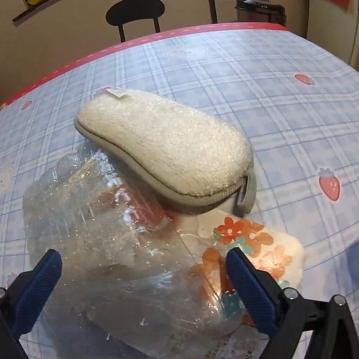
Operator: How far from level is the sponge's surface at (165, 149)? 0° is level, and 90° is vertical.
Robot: 18°
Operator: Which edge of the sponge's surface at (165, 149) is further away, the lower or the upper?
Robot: Upper
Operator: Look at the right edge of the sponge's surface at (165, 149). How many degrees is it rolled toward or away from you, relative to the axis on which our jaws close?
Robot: Away by 2°
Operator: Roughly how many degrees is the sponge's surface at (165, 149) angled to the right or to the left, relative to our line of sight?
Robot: Right by 10°
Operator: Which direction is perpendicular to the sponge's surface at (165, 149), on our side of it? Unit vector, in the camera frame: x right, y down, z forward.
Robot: [0.18, -0.59, -0.79]
